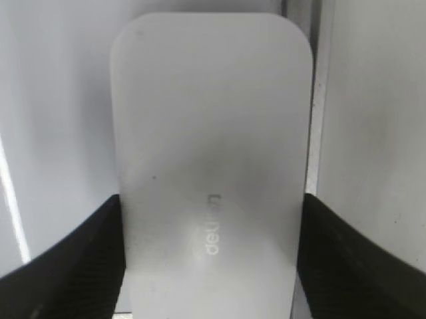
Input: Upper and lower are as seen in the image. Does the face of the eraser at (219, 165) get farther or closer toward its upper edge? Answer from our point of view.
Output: Closer
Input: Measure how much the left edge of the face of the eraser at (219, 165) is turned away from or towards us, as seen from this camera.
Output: 3 degrees towards
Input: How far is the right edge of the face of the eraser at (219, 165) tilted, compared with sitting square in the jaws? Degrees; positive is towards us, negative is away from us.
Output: -1
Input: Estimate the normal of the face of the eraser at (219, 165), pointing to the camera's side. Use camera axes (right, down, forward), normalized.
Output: x=0.04, y=0.25, z=-0.97
